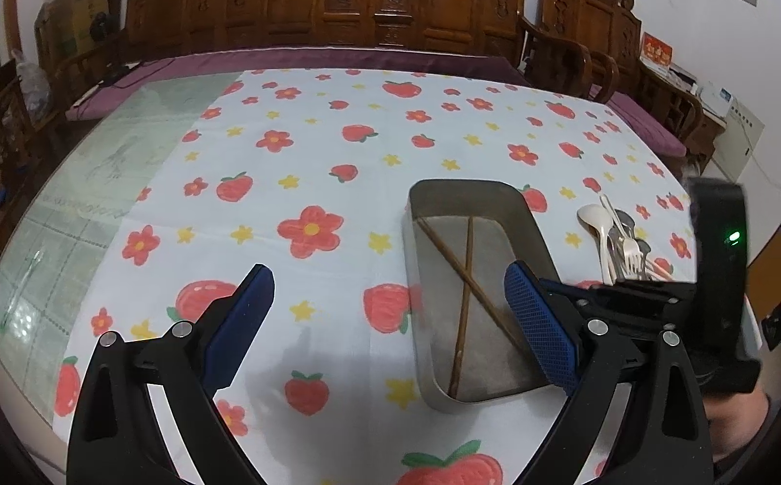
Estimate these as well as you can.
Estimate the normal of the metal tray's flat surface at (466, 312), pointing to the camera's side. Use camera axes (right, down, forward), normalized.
x=0.09, y=-0.60, z=-0.80
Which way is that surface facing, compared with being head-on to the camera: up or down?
Up
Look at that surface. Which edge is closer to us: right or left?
The left edge
